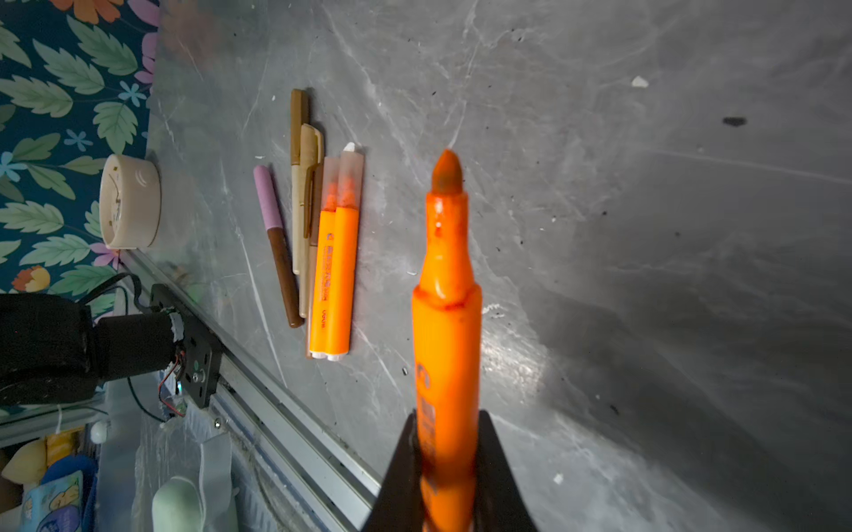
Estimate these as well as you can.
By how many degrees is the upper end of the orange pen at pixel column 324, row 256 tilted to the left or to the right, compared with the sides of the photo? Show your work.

Ends: upper column 332, row 157; lower column 317, row 358
Result: To the right by 4°.

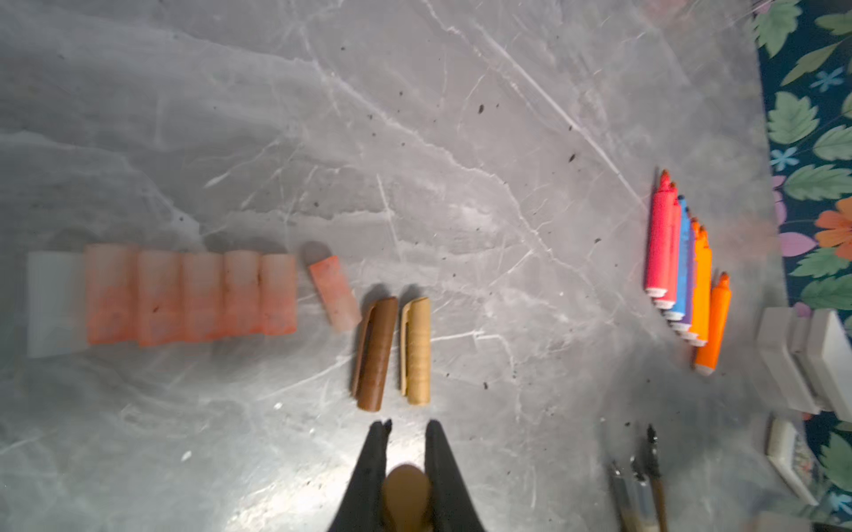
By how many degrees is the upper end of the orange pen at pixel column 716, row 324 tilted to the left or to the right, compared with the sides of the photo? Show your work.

Ends: upper column 727, row 272; lower column 705, row 375
Result: To the right by 12°.

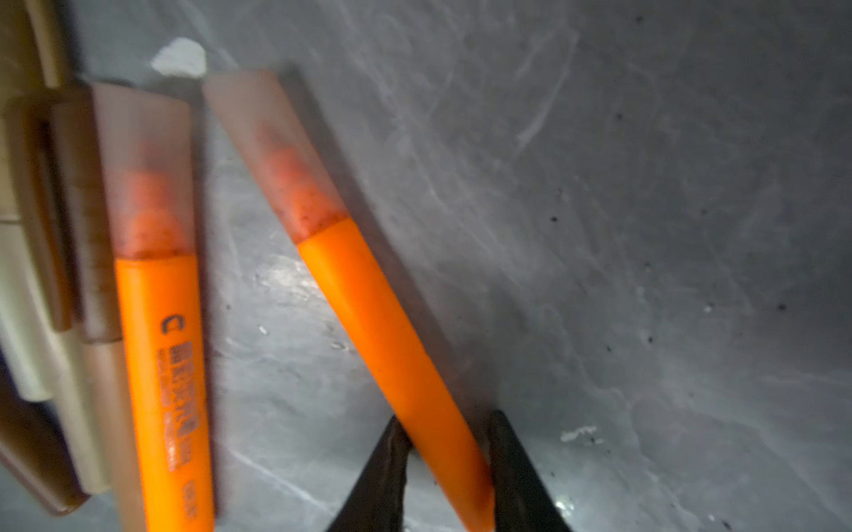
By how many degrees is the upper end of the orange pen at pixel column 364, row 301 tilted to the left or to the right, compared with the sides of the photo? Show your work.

Ends: upper column 233, row 69; lower column 494, row 527
Result: To the left by 30°.

